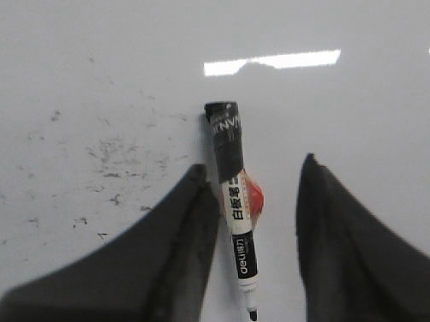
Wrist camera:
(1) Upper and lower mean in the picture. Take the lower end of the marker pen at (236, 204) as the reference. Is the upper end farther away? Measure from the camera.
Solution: No
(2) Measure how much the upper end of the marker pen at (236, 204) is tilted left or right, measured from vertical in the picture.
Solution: Left by 9°
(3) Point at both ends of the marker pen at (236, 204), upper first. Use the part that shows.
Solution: (220, 101) and (255, 320)
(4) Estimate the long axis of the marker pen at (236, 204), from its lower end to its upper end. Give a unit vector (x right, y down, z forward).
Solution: (-0.16, -0.97, -0.17)
